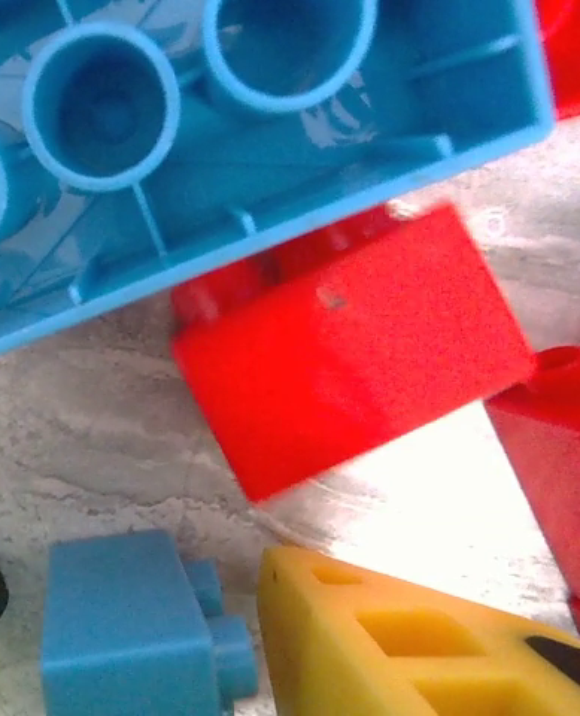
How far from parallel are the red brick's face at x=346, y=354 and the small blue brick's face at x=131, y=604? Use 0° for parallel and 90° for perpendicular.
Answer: 85 degrees
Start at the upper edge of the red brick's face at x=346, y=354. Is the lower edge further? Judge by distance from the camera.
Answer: yes
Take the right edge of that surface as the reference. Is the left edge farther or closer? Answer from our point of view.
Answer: closer
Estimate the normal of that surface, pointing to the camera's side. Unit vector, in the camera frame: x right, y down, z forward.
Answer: x=0.21, y=0.19, z=-0.96
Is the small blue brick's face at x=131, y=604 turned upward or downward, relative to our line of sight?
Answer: up
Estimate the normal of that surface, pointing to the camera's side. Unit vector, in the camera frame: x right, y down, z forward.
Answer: x=-0.10, y=-0.99, z=-0.13
